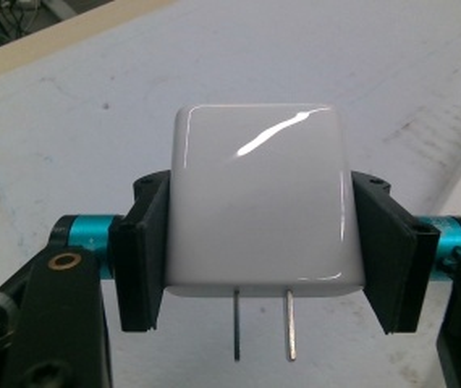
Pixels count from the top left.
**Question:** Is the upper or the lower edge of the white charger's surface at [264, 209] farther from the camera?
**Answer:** the upper edge

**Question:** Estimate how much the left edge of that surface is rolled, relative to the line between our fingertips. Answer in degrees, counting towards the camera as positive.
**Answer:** -1

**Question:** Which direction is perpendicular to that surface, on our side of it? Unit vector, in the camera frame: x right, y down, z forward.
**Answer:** x=0.00, y=-0.37, z=-0.93

